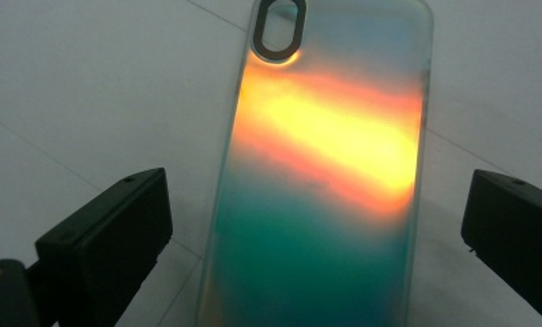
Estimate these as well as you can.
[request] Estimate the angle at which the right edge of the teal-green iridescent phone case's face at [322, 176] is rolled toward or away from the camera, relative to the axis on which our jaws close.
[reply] 3° toward the camera.
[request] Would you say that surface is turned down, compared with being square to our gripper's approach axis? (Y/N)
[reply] N
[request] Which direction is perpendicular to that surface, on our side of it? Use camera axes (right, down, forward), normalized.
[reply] x=-0.11, y=-0.16, z=-0.98
